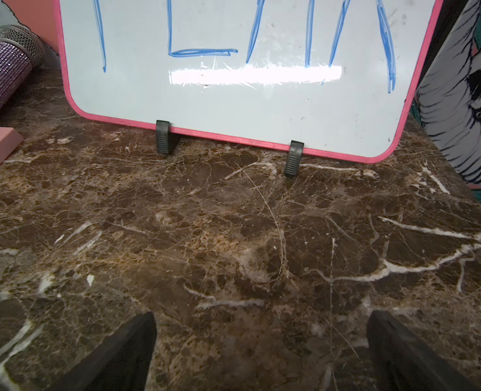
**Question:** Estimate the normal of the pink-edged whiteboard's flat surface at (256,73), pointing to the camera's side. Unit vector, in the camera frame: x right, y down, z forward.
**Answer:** [-0.18, 0.33, -0.93]

